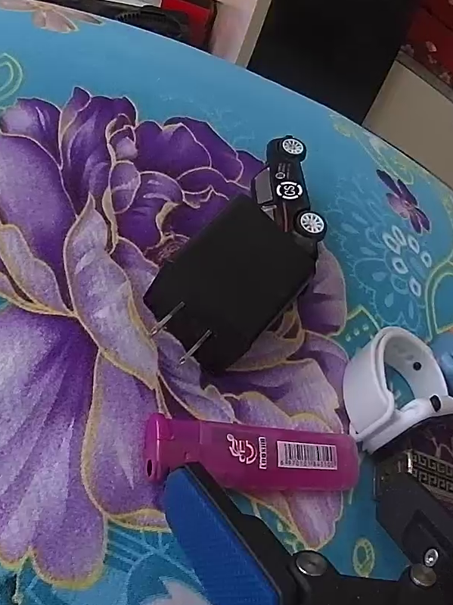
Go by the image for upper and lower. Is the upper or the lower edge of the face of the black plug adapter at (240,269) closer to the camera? The lower edge
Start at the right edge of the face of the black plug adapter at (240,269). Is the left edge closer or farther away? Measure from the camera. Closer
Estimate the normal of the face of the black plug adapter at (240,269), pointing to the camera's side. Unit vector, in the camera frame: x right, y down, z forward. [0.43, -0.45, -0.78]
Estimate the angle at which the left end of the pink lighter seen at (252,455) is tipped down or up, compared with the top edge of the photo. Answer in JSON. {"direction": "up", "degrees": 9}
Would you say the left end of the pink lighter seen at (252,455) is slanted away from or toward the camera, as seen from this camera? Toward
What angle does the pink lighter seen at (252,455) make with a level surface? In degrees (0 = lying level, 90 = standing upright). 2 deg
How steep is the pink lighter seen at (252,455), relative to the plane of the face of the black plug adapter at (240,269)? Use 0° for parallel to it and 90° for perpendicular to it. 1 deg
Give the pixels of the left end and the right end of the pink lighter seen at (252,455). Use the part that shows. (144,437) and (359,470)
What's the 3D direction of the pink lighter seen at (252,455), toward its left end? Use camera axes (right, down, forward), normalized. [-0.90, -0.21, -0.38]
